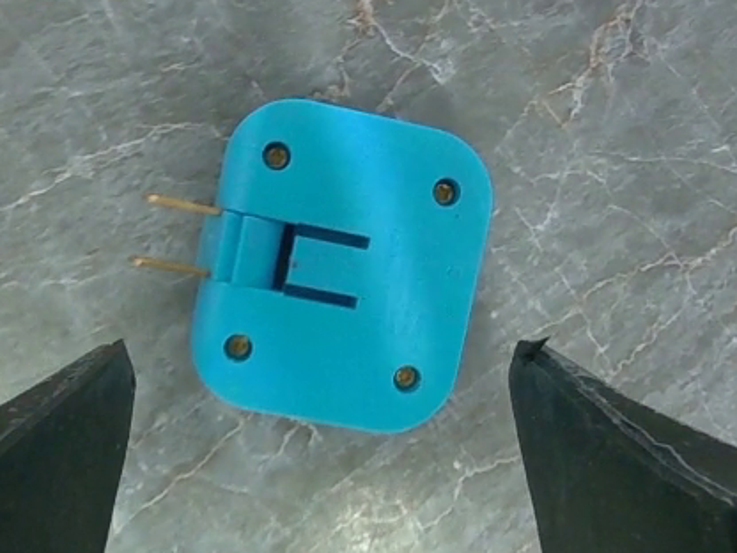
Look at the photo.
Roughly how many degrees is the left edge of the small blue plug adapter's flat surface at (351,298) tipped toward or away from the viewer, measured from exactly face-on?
Toward the viewer by 8 degrees.
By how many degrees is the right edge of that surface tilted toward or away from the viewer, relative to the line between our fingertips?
Away from the viewer by 6 degrees.
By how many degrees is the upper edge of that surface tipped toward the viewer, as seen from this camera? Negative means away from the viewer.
6
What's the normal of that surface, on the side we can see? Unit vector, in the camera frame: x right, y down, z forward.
[0.16, 0.07, -0.98]
